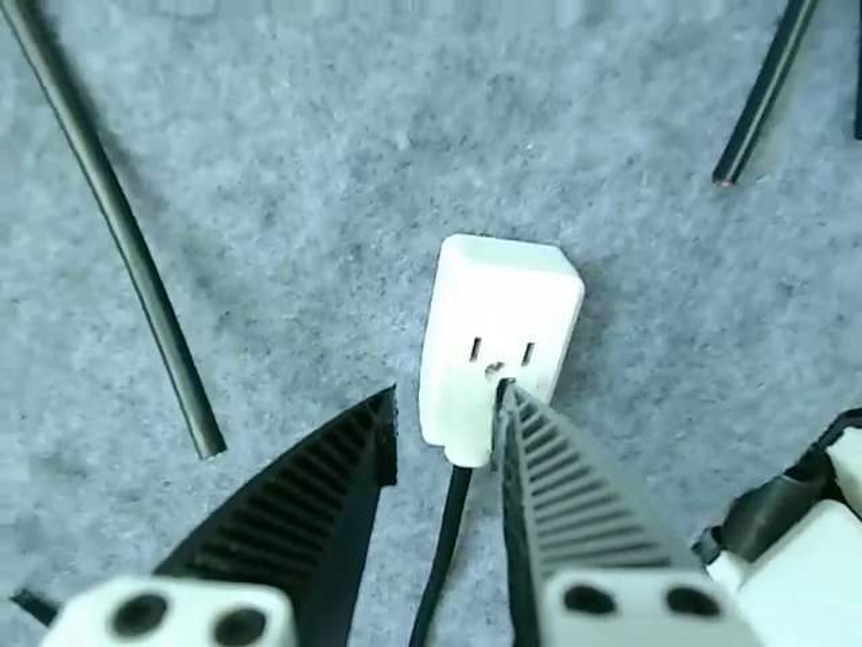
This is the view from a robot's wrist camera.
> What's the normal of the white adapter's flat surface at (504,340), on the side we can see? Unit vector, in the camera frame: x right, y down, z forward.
(0.06, 0.46, -0.89)
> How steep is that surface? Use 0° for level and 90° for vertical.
0°
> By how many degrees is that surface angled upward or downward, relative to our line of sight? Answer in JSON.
{"direction": "down", "degrees": 29}
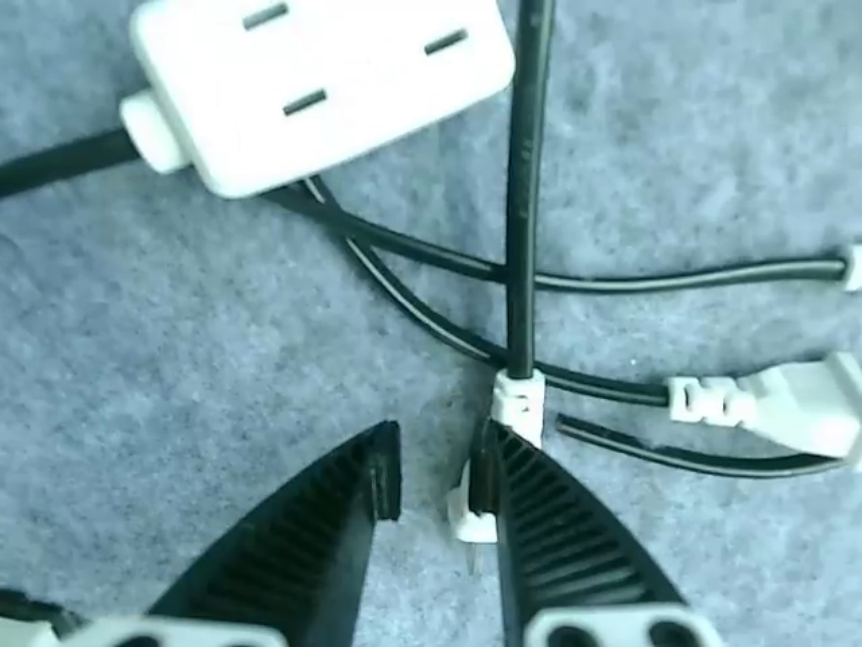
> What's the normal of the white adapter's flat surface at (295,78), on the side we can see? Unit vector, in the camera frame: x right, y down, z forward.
(0.07, 0.30, -0.95)
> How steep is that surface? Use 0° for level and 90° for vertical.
6°
